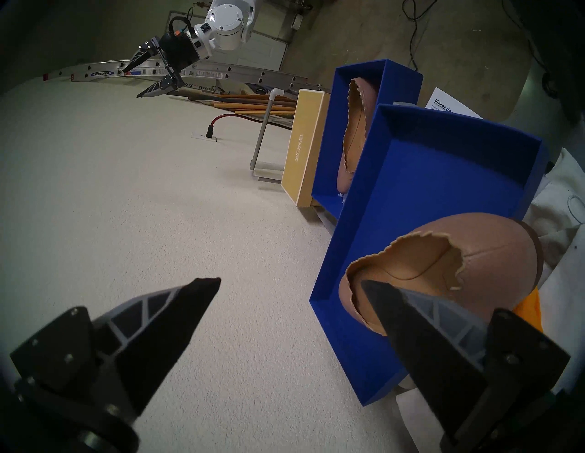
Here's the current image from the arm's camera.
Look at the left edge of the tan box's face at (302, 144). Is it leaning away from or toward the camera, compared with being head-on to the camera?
Away from the camera.
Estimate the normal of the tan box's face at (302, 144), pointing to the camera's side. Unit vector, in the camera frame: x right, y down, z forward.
[-0.92, 0.01, -0.40]
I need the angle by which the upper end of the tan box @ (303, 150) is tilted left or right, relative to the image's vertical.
Right by 11°.
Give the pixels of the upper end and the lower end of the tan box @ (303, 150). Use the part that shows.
(314, 90) and (292, 205)
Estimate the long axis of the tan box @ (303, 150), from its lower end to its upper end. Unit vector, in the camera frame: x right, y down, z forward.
[0.17, -0.88, -0.45]
